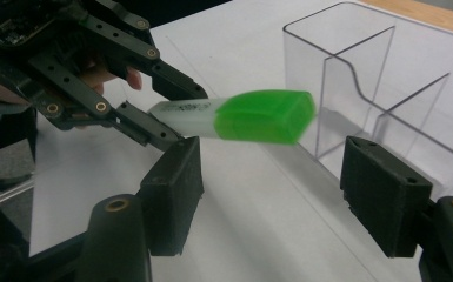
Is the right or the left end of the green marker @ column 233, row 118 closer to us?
Right
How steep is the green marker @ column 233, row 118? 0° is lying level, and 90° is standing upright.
20°
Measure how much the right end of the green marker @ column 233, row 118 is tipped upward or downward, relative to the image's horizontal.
0°
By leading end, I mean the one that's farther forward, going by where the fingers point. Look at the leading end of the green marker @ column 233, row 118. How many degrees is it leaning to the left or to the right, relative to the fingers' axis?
Left by 51°
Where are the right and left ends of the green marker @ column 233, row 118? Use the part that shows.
column 314, row 117 and column 150, row 118
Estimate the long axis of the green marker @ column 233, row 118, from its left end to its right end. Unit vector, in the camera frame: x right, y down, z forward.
(0.71, 0.05, -0.70)
